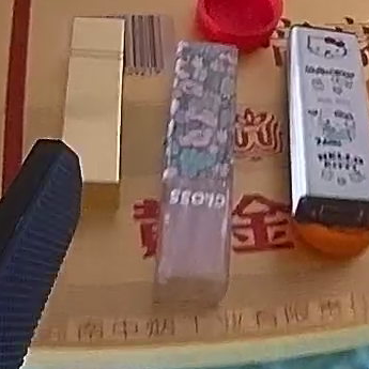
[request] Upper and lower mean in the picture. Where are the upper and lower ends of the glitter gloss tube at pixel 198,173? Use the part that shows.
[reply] 202,40 and 195,305
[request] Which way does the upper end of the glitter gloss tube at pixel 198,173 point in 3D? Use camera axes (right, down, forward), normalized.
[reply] x=0.04, y=-0.91, z=0.41
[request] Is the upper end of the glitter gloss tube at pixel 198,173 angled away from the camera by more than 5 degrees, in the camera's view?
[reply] Yes
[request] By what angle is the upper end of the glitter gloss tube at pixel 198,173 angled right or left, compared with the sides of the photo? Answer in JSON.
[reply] {"direction": "right", "degrees": 2}
